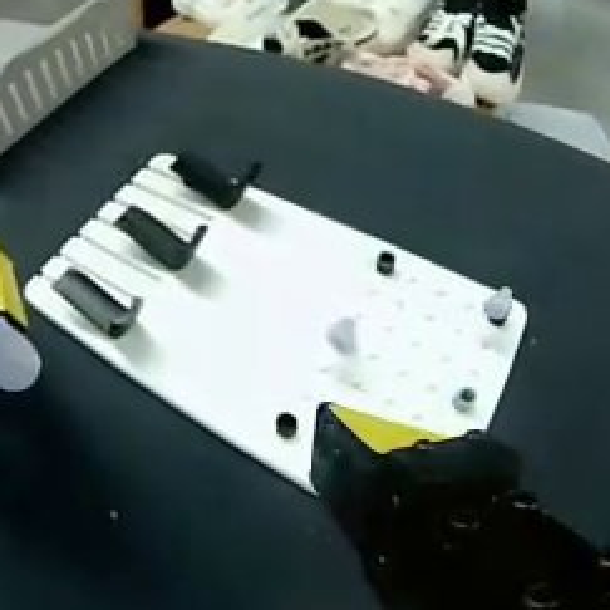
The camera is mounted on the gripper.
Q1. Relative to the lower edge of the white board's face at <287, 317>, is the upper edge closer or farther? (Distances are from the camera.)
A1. Farther.

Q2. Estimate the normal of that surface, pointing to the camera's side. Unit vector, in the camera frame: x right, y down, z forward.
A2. (0.02, -0.53, -0.85)

